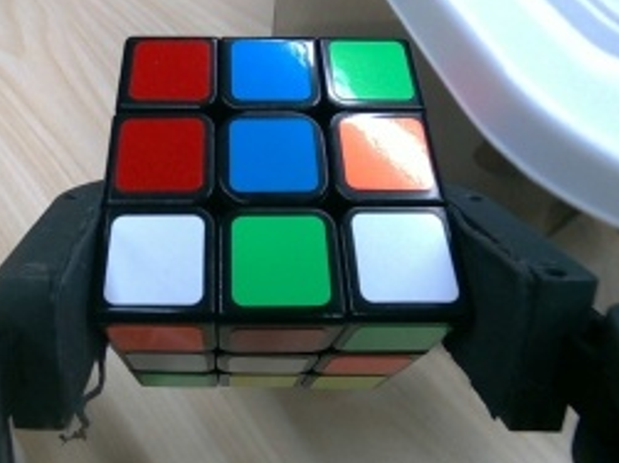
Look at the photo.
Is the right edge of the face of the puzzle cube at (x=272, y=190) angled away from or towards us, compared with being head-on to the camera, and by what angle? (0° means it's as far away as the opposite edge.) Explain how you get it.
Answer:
Normal (right, down, forward): [0.14, -0.34, -0.93]
Result: 5 degrees away from us.
